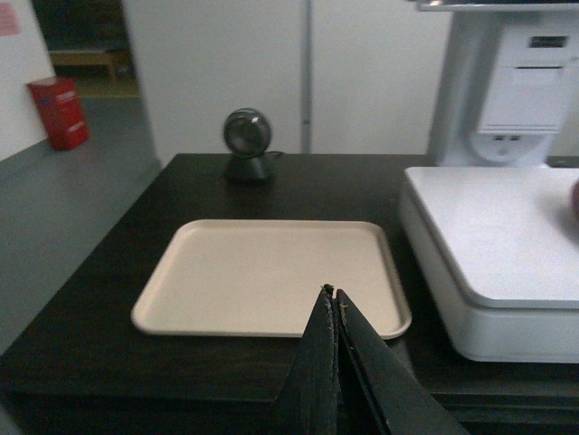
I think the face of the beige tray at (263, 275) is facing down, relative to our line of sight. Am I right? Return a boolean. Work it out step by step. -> Normal (right, down, forward): x=-0.03, y=-0.86, z=-0.51
Result: False
